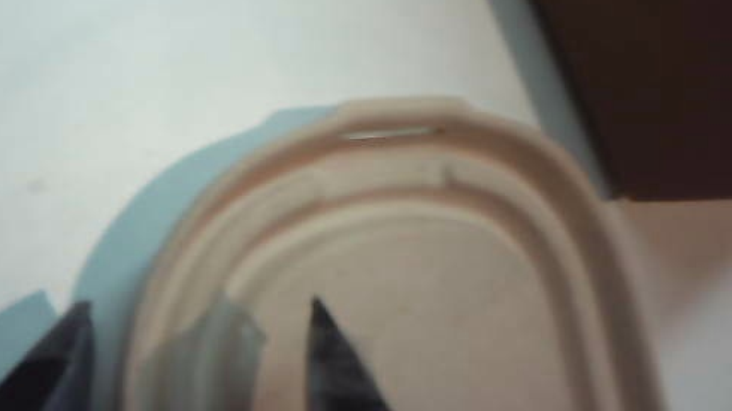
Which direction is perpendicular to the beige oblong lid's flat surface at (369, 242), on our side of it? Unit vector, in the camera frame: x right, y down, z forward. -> x=0.56, y=0.03, z=-0.83
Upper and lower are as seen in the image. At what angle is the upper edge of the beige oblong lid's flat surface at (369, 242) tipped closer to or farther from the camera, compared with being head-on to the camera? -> Closer by 5°
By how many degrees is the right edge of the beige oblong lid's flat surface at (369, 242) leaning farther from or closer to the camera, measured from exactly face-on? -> Farther by 35°
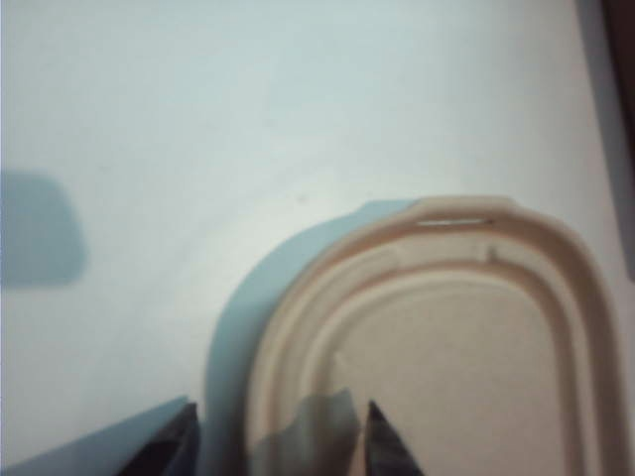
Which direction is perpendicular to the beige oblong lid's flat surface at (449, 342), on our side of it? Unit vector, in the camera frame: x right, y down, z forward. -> x=0.38, y=-0.06, z=-0.92
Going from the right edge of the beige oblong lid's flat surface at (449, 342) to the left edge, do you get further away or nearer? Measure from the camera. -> Nearer
